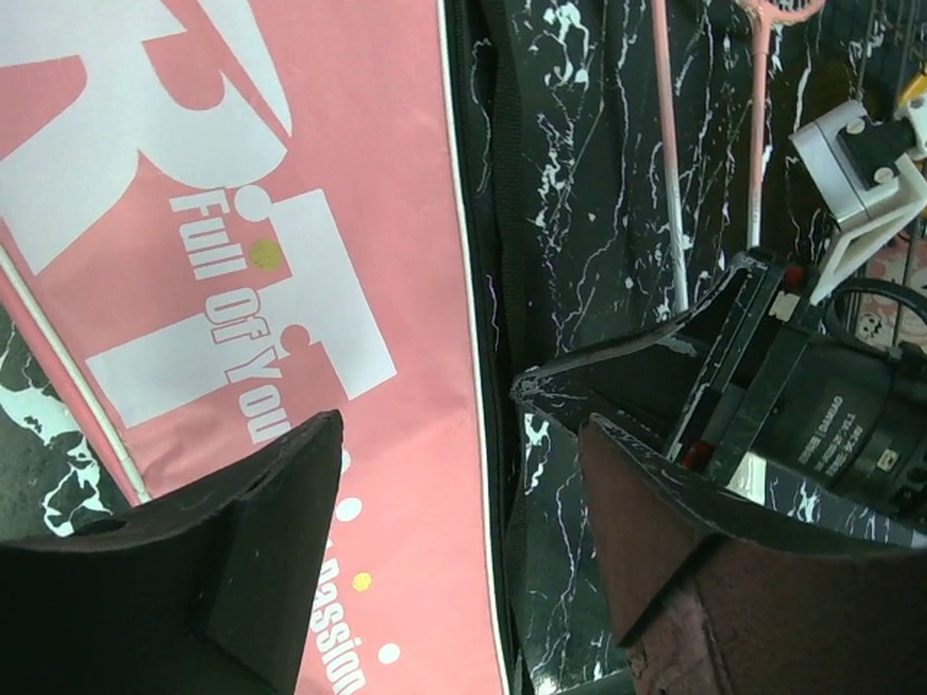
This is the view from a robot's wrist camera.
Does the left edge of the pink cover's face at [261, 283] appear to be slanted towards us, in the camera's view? yes
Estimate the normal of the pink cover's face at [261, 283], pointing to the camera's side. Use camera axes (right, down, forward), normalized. (0.52, 0.09, -0.85)
